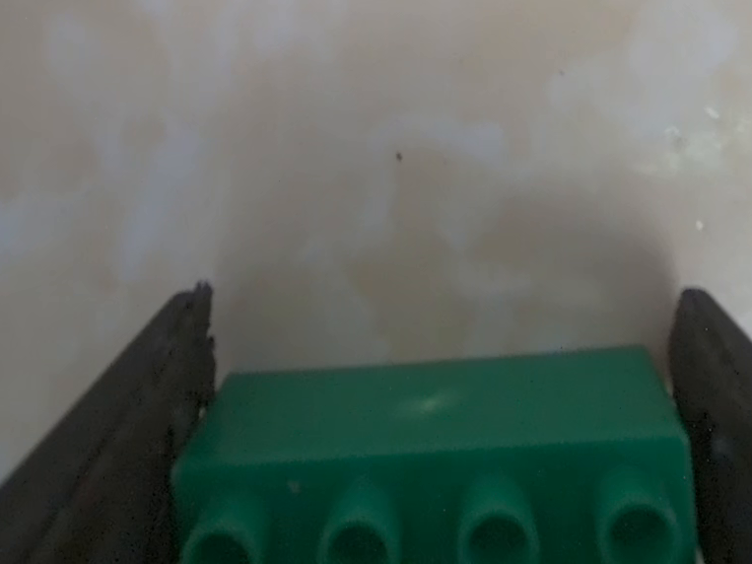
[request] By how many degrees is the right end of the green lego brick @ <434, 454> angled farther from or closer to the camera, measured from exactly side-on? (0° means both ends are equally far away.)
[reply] closer by 4 degrees
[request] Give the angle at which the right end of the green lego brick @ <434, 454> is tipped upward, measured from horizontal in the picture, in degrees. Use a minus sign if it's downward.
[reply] 2
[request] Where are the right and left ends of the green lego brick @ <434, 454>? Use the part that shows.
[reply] <688, 444> and <174, 463>
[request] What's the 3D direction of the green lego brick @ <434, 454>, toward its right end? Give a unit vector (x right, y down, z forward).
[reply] [0.99, -0.02, -0.13]
